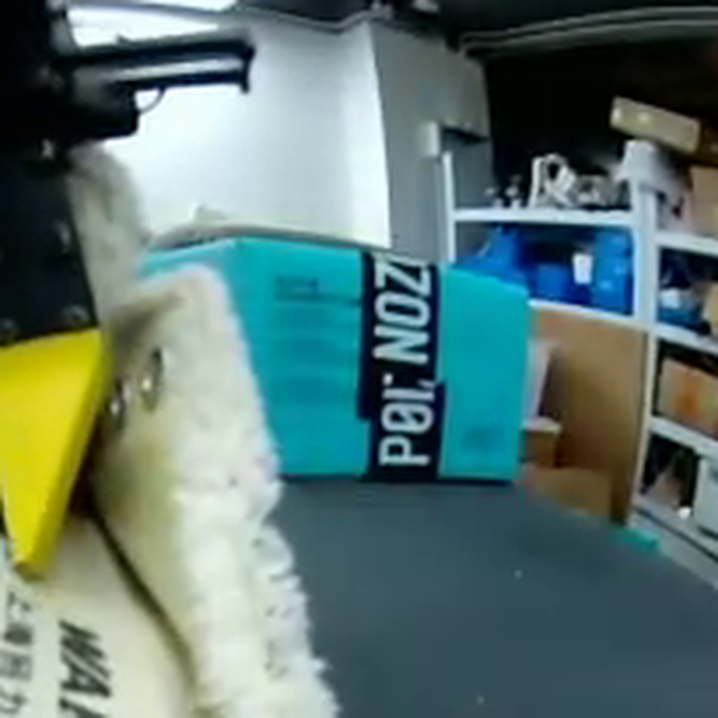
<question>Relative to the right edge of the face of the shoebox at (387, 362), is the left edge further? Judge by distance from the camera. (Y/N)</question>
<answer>N</answer>
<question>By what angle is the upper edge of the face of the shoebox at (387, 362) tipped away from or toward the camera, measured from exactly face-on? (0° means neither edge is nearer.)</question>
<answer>8° toward</answer>
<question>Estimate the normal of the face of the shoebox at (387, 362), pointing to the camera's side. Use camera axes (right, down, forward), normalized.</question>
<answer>[0.52, 0.10, -0.85]</answer>
